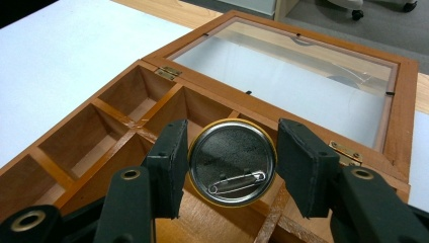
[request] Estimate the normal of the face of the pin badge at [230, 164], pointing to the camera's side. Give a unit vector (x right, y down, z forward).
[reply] x=-0.05, y=-0.07, z=-1.00
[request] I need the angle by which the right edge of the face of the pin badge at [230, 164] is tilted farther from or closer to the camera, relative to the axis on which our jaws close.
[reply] 3° closer to the camera.
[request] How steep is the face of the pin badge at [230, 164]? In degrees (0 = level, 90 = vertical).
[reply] 32°.
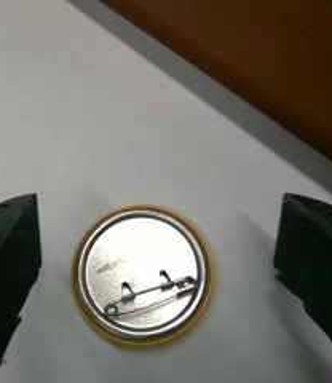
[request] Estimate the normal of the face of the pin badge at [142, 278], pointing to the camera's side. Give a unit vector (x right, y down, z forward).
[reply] x=0.01, y=-0.45, z=-0.89
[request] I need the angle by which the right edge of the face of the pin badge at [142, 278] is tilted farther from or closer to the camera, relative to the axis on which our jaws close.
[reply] 6° closer to the camera.
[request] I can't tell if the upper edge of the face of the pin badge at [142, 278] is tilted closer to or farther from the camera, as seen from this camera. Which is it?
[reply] Farther from the camera.
